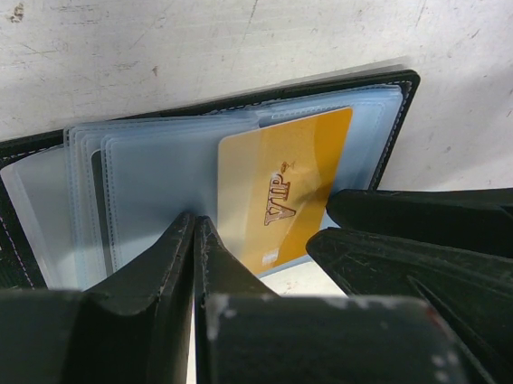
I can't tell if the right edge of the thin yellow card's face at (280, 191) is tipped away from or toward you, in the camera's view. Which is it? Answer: Away
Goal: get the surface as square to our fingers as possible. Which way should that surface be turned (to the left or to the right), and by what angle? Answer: Turn it 22 deg left
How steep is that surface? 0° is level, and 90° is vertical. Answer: 4 deg
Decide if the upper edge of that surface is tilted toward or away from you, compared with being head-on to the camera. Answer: Toward
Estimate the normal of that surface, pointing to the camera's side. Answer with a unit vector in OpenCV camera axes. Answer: x=0.44, y=0.58, z=-0.69
